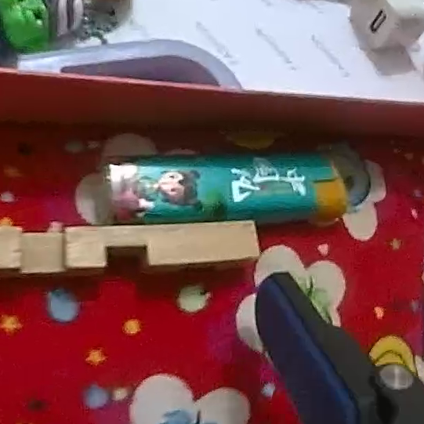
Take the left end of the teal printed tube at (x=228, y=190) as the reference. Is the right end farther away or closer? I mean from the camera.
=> farther away
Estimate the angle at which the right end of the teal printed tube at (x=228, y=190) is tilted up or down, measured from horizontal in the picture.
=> 1 degree up
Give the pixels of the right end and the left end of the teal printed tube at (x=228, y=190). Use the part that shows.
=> (x=353, y=186) and (x=103, y=191)
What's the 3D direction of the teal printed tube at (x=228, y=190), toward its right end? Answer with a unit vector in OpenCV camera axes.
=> [0.93, -0.02, 0.37]
